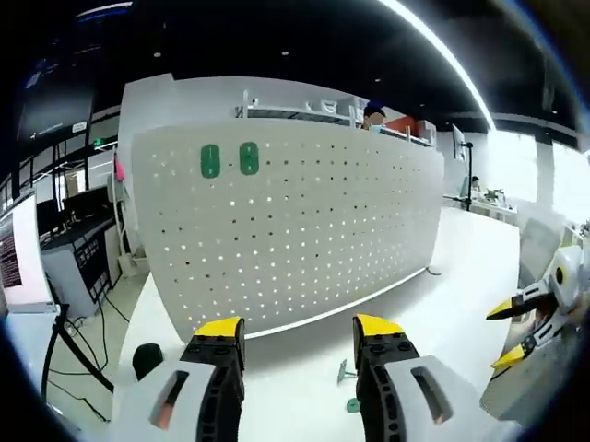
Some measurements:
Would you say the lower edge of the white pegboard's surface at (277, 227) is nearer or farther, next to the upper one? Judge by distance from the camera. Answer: farther
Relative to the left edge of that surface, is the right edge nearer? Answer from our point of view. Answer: no
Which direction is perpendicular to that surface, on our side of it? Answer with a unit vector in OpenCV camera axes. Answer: (0.38, 0.24, -0.89)
